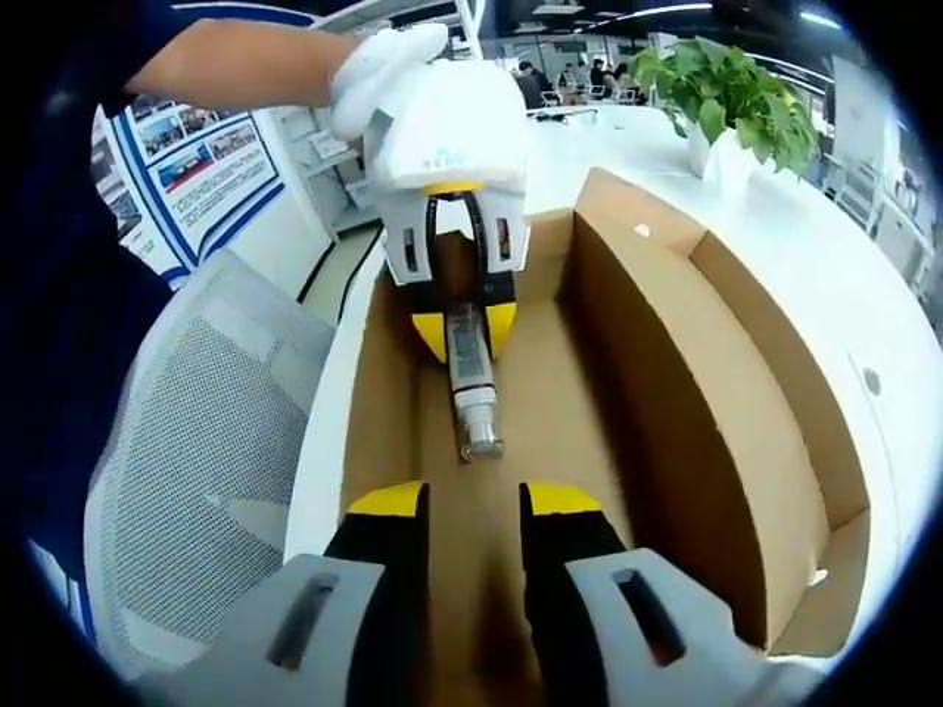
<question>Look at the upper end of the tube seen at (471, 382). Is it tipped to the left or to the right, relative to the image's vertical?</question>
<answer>To the left.</answer>
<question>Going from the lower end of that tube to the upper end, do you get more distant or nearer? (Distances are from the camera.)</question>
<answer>More distant.</answer>
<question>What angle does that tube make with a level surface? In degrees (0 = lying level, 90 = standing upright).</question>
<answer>12°.</answer>
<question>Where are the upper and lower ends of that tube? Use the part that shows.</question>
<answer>(459, 304) and (484, 459)</answer>
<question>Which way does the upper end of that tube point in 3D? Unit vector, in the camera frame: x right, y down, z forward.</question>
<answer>(-0.15, -0.87, 0.48)</answer>
